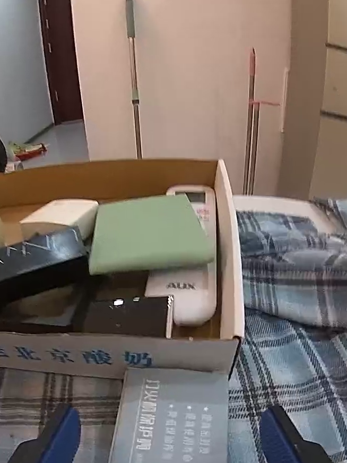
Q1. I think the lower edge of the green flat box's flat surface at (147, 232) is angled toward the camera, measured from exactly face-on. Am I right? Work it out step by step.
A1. Normal (right, down, forward): x=-0.02, y=-0.89, z=-0.46
Result: yep

